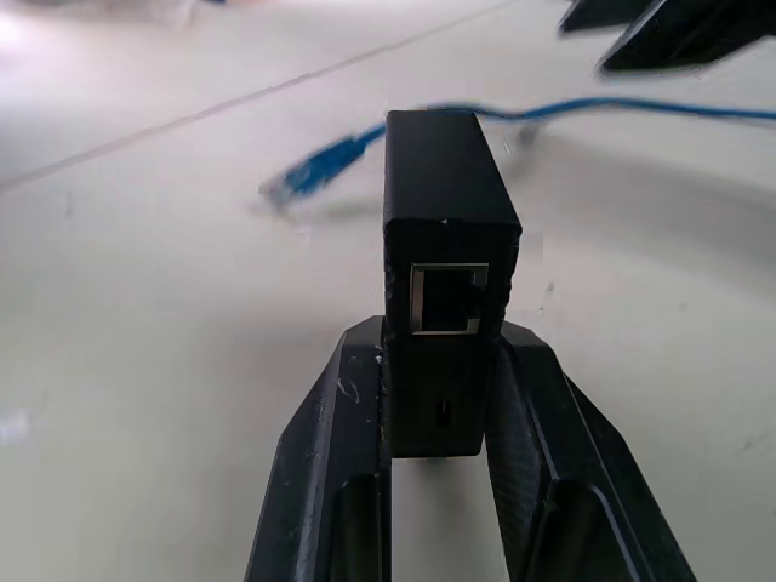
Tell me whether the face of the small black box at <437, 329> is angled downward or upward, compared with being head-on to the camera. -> Down
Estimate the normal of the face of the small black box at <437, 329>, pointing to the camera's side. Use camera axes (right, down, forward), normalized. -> (-0.01, 0.46, -0.89)
